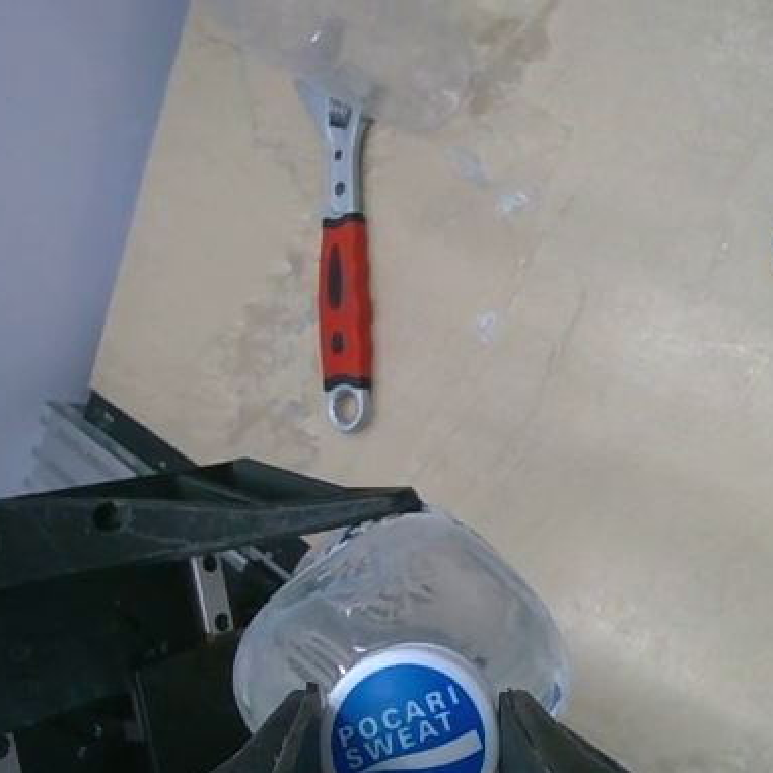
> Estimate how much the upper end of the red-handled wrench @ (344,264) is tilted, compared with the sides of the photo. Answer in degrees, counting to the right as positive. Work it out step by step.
Ends: upper (341,81); lower (347,431)
Result: -1
